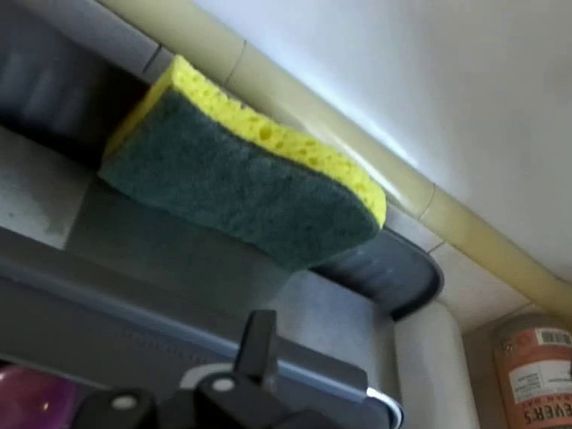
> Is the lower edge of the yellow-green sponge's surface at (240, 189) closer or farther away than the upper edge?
Farther away.
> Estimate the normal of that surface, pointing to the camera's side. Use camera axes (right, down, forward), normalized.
x=-0.15, y=0.79, z=-0.59
